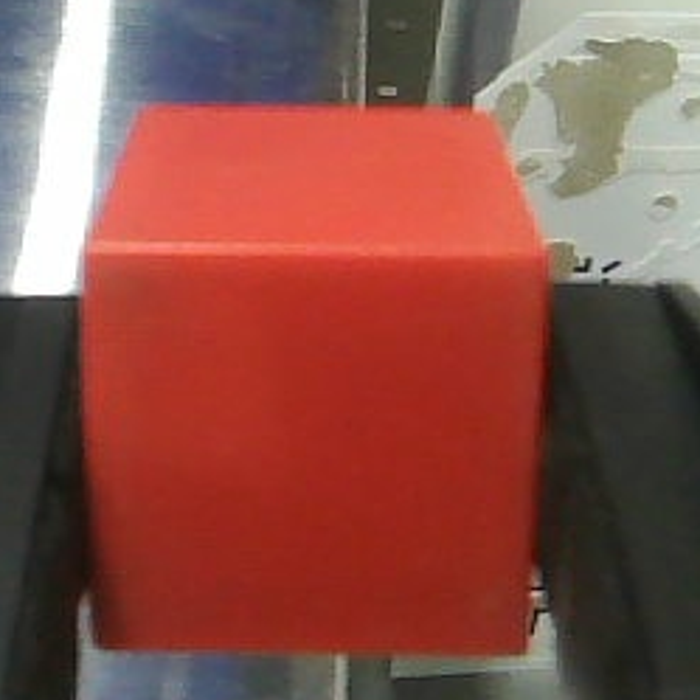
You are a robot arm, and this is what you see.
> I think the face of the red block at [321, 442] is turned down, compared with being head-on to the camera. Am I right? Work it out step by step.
Normal (right, down, forward): x=0.07, y=0.48, z=-0.87
Result: Yes
